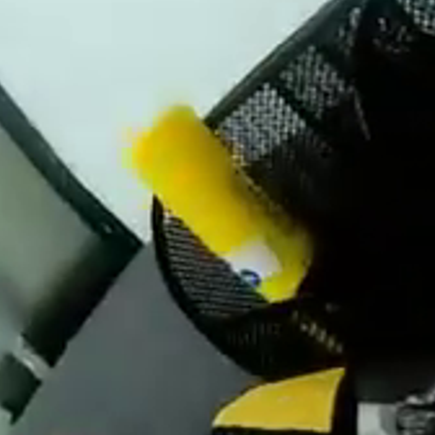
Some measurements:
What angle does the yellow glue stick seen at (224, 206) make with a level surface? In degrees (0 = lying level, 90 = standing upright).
89°.

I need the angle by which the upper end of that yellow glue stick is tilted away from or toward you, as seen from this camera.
9° toward.

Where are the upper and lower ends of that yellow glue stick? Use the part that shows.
(149, 125) and (303, 284)

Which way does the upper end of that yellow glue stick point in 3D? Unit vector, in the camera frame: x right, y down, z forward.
(-0.70, -0.69, -0.16)

